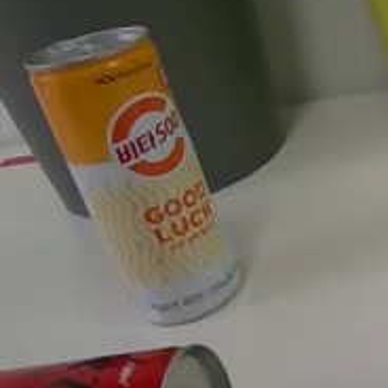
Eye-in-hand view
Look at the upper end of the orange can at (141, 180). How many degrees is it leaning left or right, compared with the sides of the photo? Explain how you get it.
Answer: Ends: upper (78, 36); lower (201, 315)
Result: 24° left
